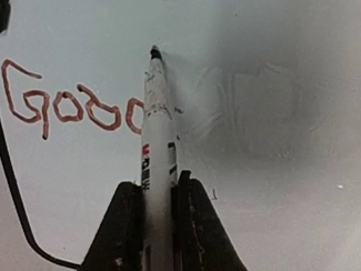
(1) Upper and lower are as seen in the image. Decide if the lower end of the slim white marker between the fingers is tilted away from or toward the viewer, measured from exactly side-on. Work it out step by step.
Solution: Ends: lower (x=159, y=270); upper (x=157, y=47)
Axis, upper to lower (right, down, forward): [0.06, 0.69, -0.72]
Result: toward the viewer
